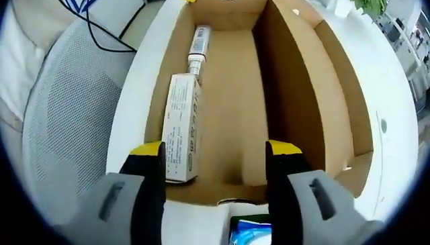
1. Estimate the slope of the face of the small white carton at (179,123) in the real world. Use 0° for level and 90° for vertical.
2 deg
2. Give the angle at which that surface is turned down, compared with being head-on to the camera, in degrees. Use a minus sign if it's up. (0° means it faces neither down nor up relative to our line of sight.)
-15
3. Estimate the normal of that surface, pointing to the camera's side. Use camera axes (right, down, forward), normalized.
x=-0.04, y=-0.26, z=-0.97
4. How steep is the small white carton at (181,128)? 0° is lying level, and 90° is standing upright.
4 deg
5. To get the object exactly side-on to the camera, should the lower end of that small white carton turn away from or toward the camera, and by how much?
Turn it away from the camera by 11 deg
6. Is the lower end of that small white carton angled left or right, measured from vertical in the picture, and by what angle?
Left by 1 deg
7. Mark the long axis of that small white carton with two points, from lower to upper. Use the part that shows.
(182,181) and (183,73)
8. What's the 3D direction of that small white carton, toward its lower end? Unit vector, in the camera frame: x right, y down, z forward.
x=0.05, y=0.98, z=-0.20
